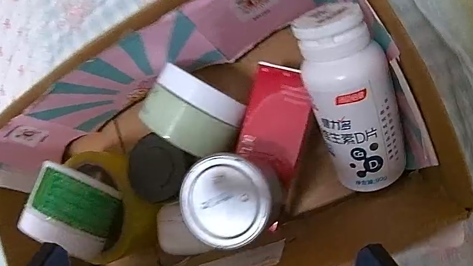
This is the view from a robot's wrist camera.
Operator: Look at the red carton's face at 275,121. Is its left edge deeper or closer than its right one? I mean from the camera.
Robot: deeper
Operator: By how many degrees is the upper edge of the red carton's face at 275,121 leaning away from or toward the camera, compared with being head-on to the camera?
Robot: 6 degrees away
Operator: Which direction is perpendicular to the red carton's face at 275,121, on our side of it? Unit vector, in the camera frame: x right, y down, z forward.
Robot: x=-0.32, y=-0.07, z=-0.95
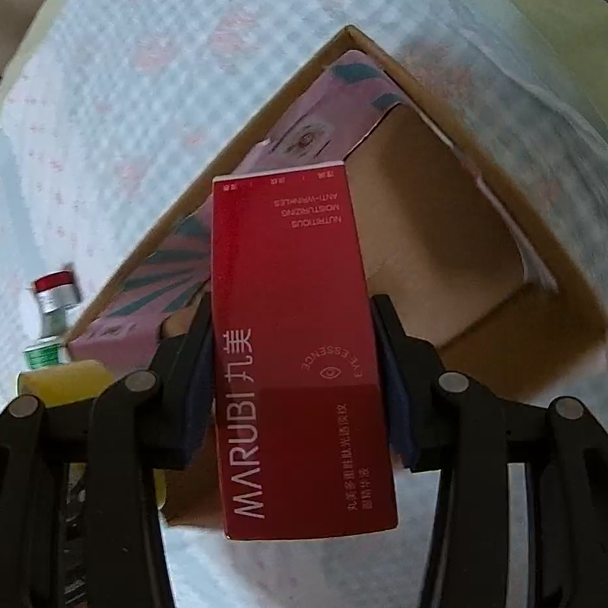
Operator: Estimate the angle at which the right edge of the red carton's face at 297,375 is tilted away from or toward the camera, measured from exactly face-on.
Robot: 6 degrees toward
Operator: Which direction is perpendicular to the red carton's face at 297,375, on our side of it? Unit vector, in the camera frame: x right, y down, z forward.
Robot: x=-0.08, y=-0.25, z=-0.96
